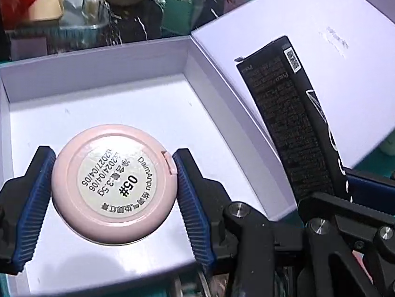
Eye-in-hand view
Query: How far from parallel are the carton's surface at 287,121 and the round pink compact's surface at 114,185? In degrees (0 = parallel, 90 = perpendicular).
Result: 71 degrees
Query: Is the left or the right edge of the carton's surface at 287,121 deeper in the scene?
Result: left
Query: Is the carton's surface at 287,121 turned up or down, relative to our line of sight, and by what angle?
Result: down by 22 degrees
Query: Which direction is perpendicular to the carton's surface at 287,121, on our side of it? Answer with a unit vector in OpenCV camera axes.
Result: [-0.54, 0.40, -0.73]
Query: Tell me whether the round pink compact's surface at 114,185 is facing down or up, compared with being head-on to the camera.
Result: up
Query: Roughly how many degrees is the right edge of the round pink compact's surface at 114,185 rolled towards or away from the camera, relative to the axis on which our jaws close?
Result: away by 1 degree
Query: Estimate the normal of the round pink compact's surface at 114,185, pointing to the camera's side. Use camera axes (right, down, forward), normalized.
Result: [0.29, -0.38, -0.88]
